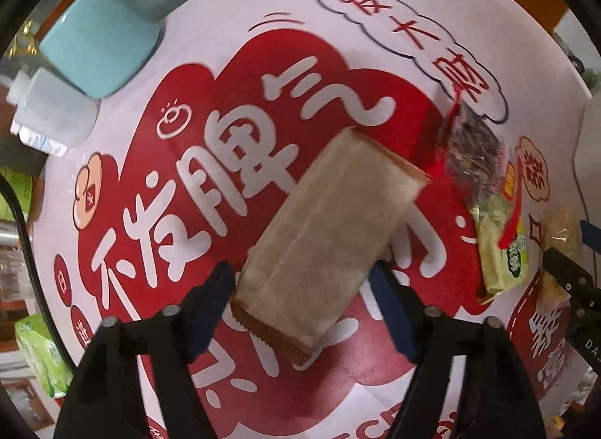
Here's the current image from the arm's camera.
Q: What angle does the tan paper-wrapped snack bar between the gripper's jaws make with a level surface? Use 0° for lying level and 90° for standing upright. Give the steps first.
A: Ends: lower (x=255, y=339); upper (x=386, y=146)
Axis, upper to lower (right, down, forward): x=-0.56, y=0.83, z=0.01
Up: x=-0.11, y=-0.09, z=-0.99
Result: 1°
